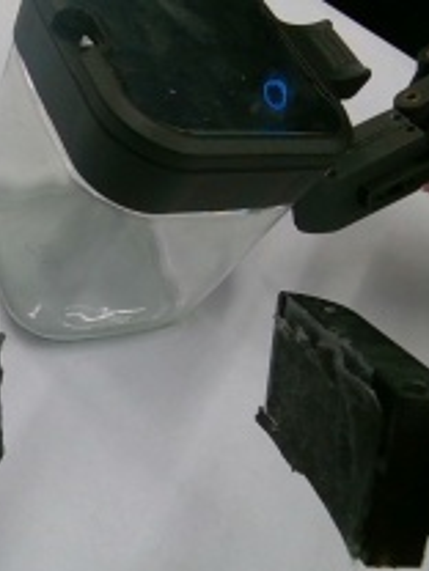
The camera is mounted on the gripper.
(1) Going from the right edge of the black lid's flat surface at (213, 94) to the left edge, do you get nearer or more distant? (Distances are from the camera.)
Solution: Nearer.
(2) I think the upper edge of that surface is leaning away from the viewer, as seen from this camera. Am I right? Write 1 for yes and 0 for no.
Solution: 1
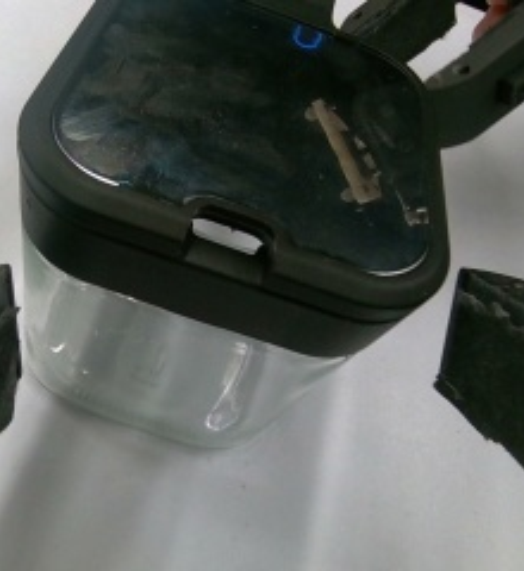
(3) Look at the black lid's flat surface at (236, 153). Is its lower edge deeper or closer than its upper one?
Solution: Closer.
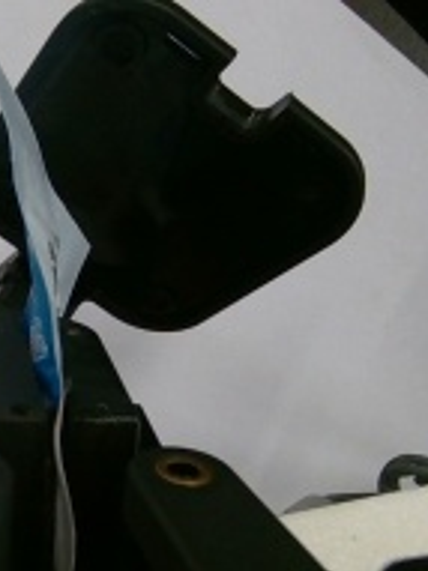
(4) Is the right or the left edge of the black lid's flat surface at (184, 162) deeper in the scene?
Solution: Left.
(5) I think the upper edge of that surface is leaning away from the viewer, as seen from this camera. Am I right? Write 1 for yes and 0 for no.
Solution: 0
